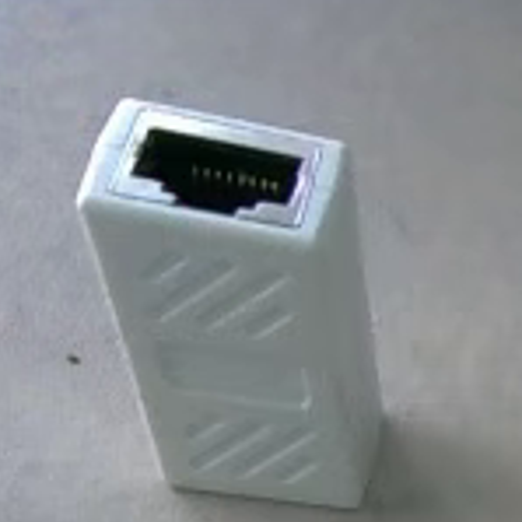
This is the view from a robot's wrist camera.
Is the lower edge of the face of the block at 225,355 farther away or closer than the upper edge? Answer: Farther away
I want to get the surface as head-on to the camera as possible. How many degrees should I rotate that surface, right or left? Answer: Turn it 15° right
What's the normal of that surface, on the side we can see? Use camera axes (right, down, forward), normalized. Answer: (-0.20, 0.58, -0.79)
